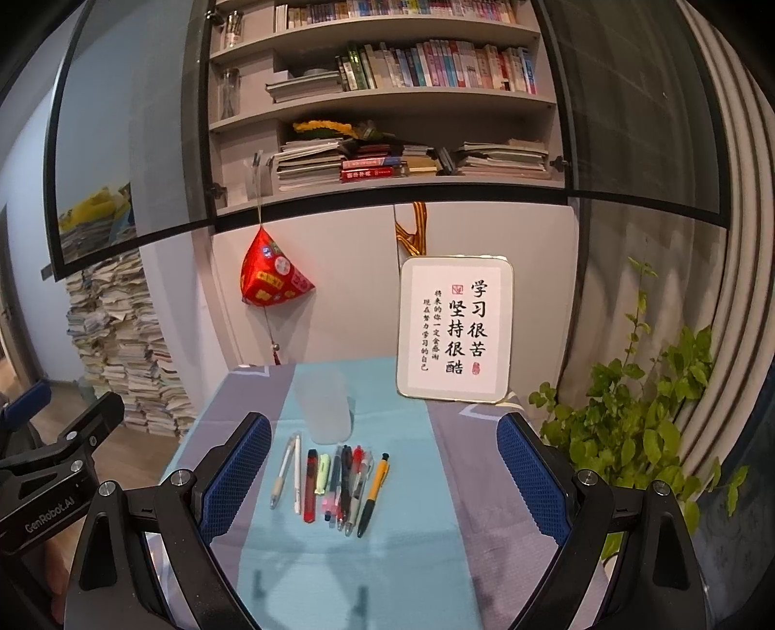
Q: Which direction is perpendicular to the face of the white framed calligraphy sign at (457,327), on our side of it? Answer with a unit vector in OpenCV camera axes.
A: (-0.29, -0.04, -0.96)
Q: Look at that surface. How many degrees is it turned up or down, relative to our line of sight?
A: 0 deg
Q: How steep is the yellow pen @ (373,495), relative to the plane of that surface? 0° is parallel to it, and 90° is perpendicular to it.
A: 63 deg
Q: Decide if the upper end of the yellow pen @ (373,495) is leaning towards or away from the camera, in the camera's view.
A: away
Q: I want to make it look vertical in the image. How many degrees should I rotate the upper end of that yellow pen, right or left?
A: turn it left by 19 deg
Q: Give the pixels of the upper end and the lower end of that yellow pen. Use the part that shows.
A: (387,453) and (358,537)
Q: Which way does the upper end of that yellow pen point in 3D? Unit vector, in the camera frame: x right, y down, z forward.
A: (0.25, -0.41, 0.88)
